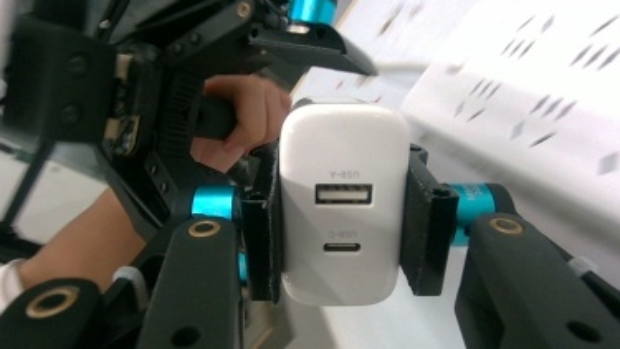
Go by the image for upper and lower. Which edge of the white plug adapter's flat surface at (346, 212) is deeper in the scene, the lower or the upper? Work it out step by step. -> Normal (right, down, forward): (0.01, 0.30, -0.95)
Result: Lower
